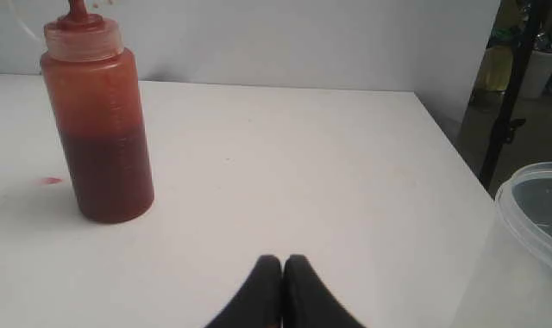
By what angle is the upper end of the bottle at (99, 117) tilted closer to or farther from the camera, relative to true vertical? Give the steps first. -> Ends: upper (78, 0); lower (118, 222)
Axis, lower to upper (right, down, forward): x=0.07, y=-0.86, z=-0.50
Up: x=0.07, y=-0.85, z=-0.53
Result: 2° farther
